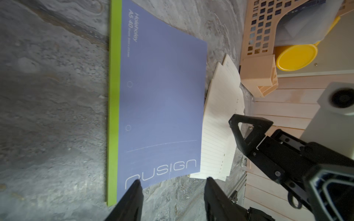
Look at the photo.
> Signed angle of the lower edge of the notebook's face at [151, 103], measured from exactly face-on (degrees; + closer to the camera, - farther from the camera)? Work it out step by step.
Normal (right, down, forward): x=0.73, y=0.09, z=-0.68
Result: -3
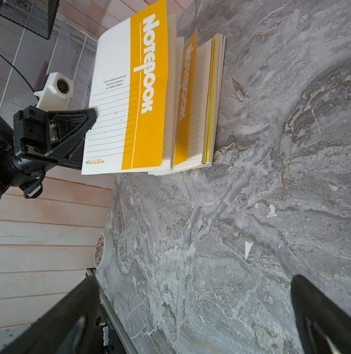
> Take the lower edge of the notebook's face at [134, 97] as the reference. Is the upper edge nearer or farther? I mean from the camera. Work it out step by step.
Normal (right, down, forward): x=-0.55, y=-0.15, z=-0.82
Result: Farther
